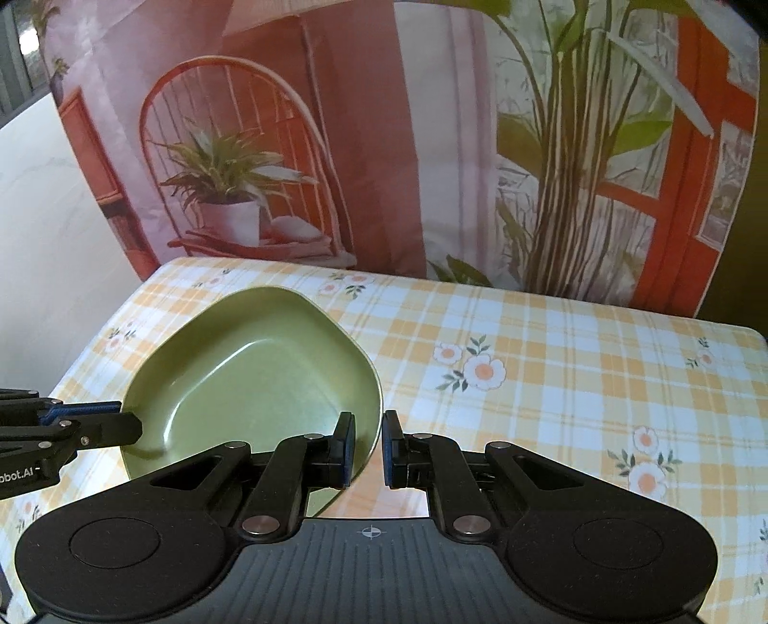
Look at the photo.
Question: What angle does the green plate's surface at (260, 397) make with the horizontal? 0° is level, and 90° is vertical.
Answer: 20°

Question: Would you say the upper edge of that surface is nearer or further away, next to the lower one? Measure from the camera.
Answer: further away

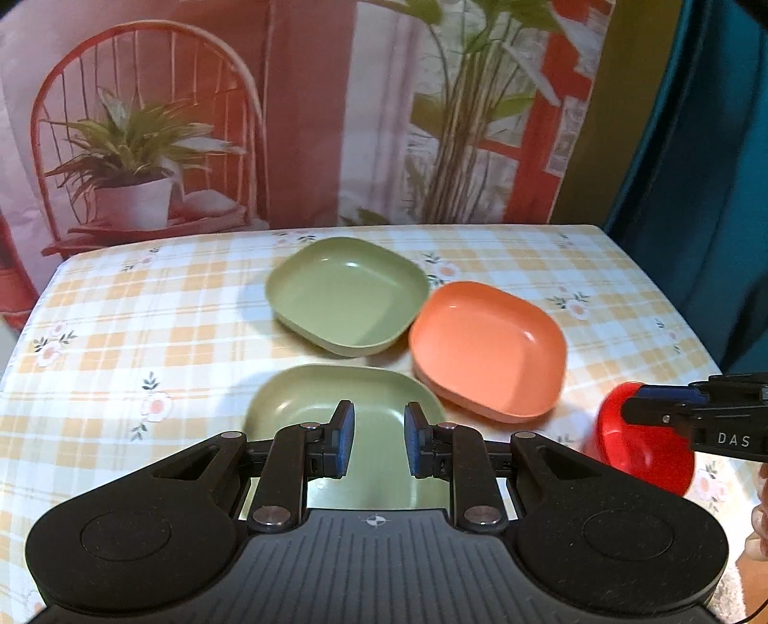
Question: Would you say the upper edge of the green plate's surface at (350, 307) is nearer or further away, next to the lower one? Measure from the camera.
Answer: further away

